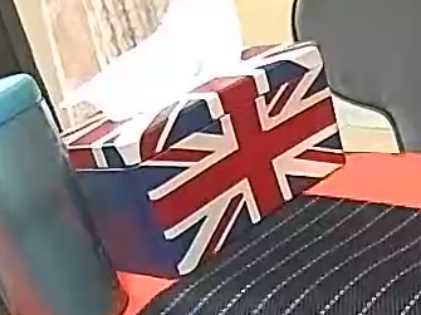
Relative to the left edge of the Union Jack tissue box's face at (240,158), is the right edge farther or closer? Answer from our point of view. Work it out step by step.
Normal (right, down, forward): (0.65, 0.04, -0.76)
Result: farther
